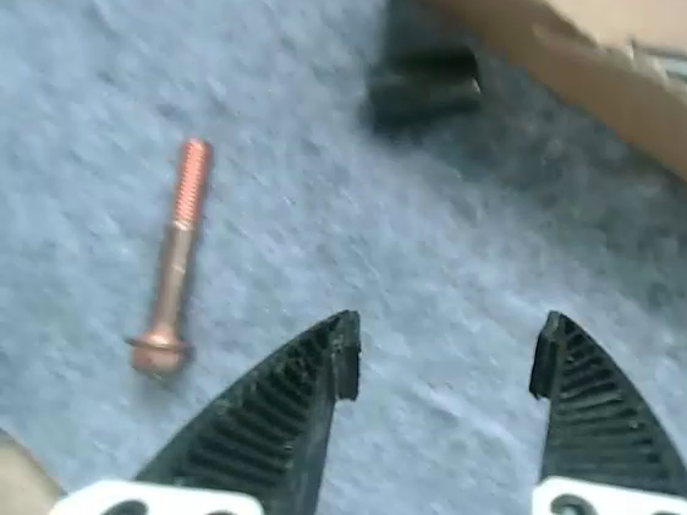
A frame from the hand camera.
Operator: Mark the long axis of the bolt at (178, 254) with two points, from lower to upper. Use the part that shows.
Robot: (156, 375) and (199, 139)
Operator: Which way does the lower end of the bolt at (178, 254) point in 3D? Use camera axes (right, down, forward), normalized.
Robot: (-0.15, 0.99, 0.00)
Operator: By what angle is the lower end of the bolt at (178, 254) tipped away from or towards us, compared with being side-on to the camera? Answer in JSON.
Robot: {"direction": "away", "degrees": 2}
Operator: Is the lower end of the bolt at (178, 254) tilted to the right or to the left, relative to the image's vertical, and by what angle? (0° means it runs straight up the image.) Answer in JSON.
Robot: {"direction": "left", "degrees": 10}
